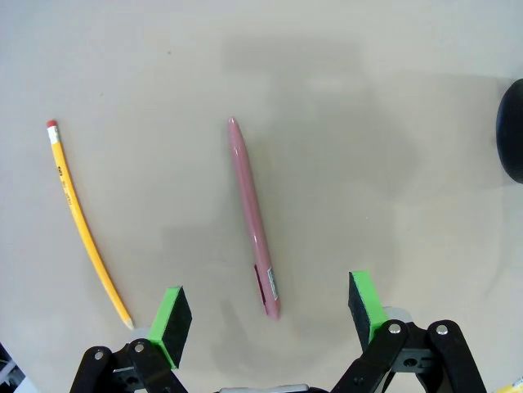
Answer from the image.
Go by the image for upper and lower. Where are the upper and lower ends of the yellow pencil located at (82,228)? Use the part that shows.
(49,121) and (131,329)
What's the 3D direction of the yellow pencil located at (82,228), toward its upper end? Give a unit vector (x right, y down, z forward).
(-0.23, -0.93, -0.27)
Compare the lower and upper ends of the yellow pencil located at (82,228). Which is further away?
lower
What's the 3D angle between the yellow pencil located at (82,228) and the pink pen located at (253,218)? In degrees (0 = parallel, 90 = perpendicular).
3 degrees
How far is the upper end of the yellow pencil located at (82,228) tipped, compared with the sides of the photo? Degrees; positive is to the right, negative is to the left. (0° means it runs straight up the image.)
-22
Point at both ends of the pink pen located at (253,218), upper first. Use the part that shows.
(232,117) and (275,320)
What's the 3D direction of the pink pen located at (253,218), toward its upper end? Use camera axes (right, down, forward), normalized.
(-0.19, -0.94, -0.27)
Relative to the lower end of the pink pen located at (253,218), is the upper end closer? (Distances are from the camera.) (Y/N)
Y
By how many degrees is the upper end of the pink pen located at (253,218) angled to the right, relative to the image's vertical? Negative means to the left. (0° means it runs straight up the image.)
-12
